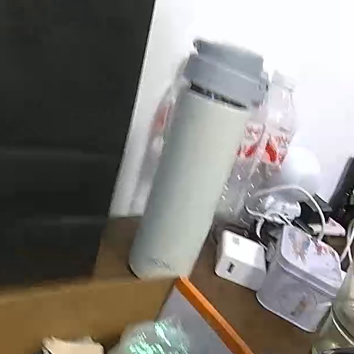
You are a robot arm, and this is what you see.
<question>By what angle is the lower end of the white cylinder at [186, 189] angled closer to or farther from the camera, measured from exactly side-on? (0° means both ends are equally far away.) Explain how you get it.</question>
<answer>Ends: lower [153, 283]; upper [215, 96]
Axis, upper to lower (right, down, forward): x=-0.30, y=0.90, z=0.33
Result: farther from the camera by 22°</answer>
